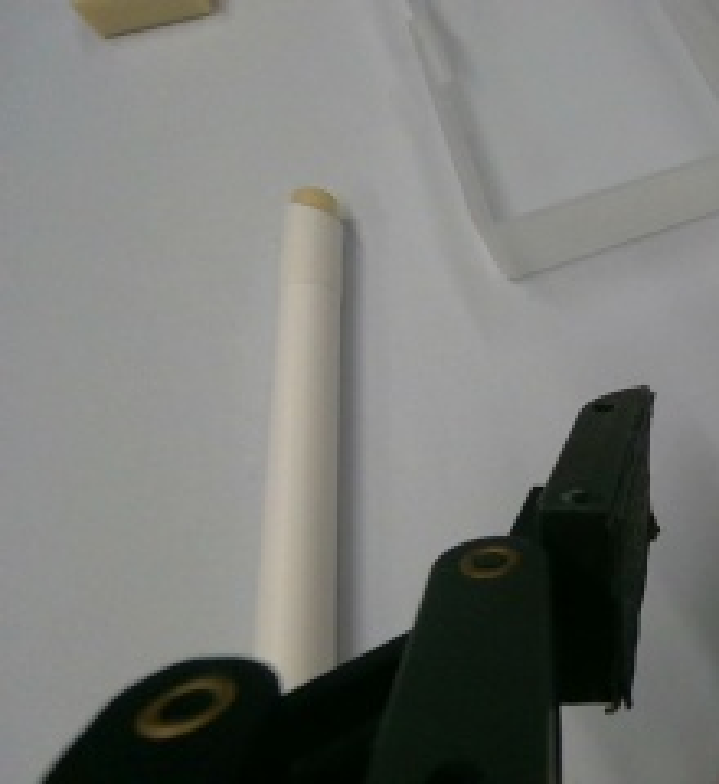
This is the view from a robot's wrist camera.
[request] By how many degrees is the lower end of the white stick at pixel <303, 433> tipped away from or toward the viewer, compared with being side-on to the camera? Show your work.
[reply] Ends: lower <294, 687>; upper <314, 190>
Axis, upper to lower (right, down, forward): (-0.01, 0.89, -0.46)
Result: 27 degrees toward the viewer
